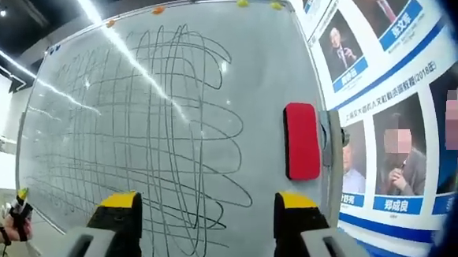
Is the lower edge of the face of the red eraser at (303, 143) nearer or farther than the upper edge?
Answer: Nearer
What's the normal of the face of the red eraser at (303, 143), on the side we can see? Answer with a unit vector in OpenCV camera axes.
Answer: x=0.02, y=-0.22, z=-0.97
